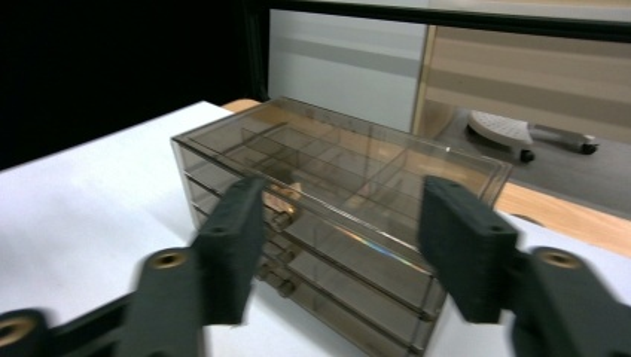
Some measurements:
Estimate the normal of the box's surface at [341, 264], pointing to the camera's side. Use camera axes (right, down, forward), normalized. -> x=-0.63, y=0.41, z=-0.66
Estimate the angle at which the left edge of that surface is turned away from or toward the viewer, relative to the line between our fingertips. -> Away by 39 degrees.
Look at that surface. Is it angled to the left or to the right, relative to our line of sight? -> Left.
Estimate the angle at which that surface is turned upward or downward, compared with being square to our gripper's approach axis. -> Down by 14 degrees.
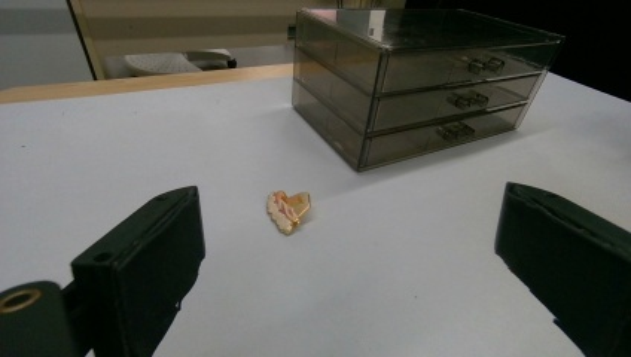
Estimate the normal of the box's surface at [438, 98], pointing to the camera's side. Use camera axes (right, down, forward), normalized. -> x=0.48, y=0.55, z=-0.68
